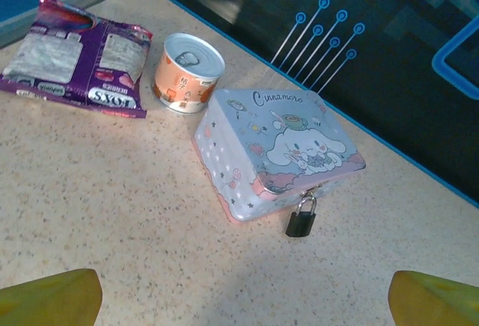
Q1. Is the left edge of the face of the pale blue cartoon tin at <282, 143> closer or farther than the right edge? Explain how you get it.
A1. Normal (right, down, forward): x=0.45, y=-0.55, z=-0.70
Result: Closer.

